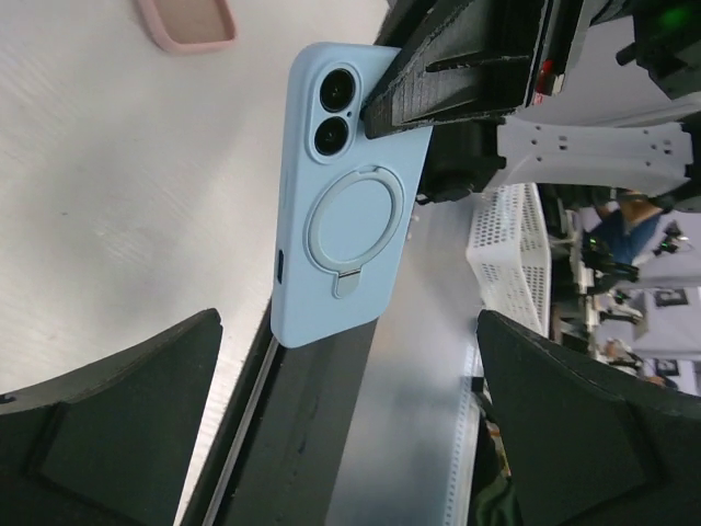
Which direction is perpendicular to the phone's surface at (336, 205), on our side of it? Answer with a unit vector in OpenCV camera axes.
(0.61, 0.47, -0.64)

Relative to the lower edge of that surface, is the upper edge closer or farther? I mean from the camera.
Closer

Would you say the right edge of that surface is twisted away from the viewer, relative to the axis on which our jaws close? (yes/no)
Yes

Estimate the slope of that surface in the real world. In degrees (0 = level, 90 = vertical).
34 degrees

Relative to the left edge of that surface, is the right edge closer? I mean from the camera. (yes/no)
No

